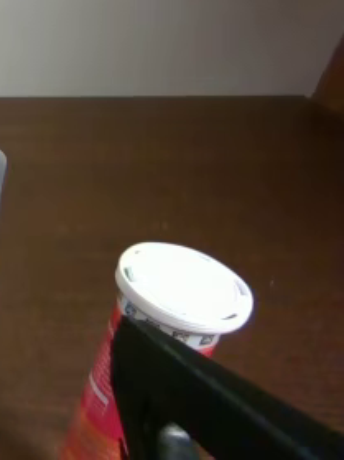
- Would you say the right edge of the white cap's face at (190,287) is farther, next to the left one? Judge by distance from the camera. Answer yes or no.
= Yes.
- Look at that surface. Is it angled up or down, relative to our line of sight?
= Up.
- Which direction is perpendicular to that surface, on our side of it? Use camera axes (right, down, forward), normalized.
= [0.25, -0.78, -0.58]
